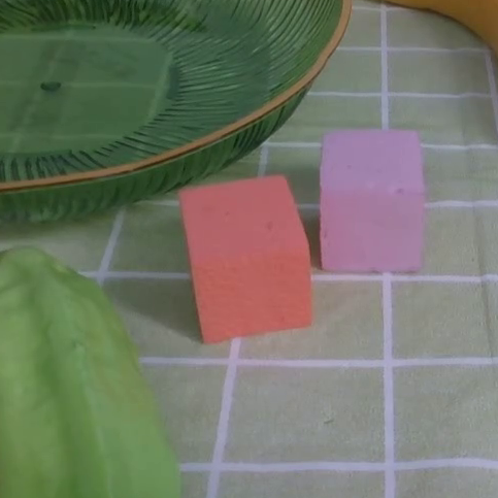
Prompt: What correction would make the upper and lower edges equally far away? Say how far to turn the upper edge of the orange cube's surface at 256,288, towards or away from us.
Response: Turn it away from us by 41°

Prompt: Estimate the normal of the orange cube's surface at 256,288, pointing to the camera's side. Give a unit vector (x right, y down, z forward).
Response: x=0.13, y=0.62, z=-0.77

